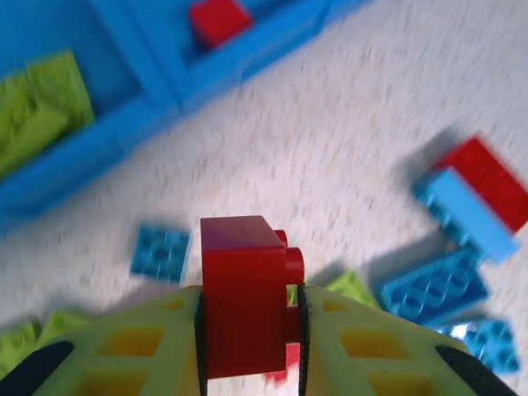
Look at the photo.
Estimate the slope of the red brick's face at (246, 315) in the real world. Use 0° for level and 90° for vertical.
17°
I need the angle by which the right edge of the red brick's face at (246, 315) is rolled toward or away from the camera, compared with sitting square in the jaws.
away from the camera by 8°
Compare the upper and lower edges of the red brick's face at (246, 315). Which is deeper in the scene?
the lower edge
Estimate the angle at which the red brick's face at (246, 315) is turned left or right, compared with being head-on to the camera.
right by 7°
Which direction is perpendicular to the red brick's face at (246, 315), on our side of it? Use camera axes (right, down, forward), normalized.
[0.16, 0.16, -0.97]
